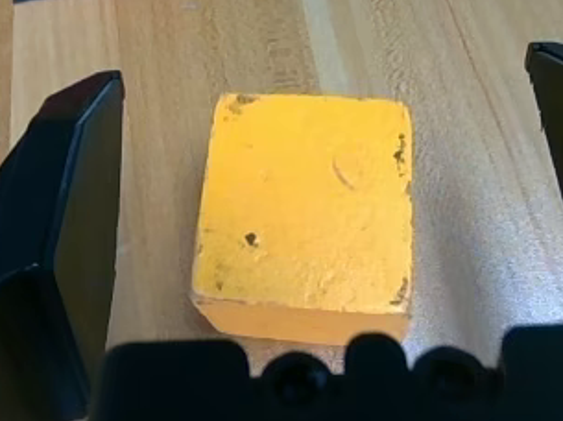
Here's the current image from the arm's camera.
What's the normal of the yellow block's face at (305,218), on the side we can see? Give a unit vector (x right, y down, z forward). (-0.04, -0.32, -0.95)
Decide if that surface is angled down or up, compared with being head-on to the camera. Up.
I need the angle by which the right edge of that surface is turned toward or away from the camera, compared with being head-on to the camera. Toward the camera by 1°.
